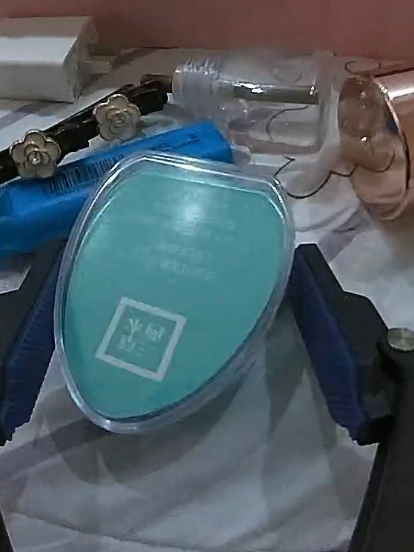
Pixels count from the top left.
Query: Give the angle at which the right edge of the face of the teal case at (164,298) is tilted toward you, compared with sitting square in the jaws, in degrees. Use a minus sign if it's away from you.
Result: 10
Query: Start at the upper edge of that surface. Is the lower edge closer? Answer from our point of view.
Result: yes
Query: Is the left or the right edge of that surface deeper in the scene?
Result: the left edge
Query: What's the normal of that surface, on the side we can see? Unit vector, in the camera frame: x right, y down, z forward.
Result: [-0.11, -0.33, -0.94]
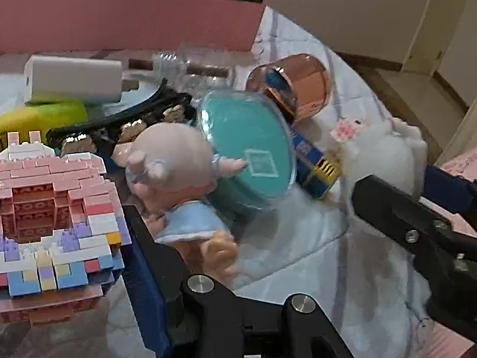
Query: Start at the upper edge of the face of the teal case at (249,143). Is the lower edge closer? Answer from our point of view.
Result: yes
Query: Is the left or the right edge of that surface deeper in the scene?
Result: the right edge
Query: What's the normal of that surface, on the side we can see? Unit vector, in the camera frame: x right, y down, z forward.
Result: [0.45, -0.56, -0.70]
